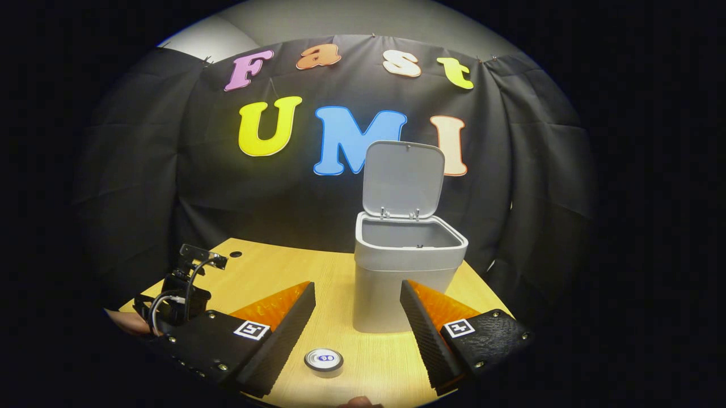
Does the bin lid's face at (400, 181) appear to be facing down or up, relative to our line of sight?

Down

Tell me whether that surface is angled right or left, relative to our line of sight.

Right

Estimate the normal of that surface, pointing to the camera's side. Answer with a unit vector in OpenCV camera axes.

(0.09, 0.35, -0.93)

